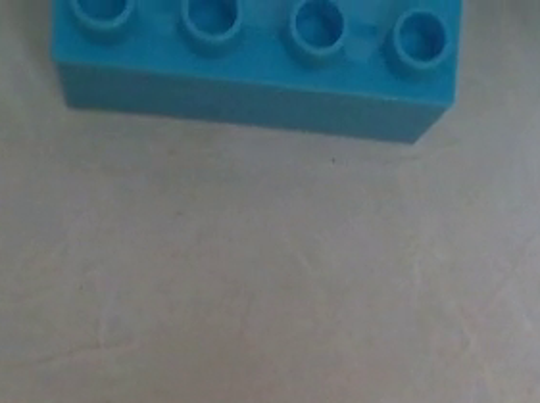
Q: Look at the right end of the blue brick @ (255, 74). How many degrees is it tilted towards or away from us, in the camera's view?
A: 3° away from us.
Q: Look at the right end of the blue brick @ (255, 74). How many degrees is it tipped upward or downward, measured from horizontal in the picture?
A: 3° downward.
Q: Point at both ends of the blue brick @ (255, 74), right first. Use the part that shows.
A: (455, 85) and (53, 65)
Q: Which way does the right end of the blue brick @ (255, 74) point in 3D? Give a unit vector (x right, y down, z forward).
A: x=1.00, y=0.04, z=0.07
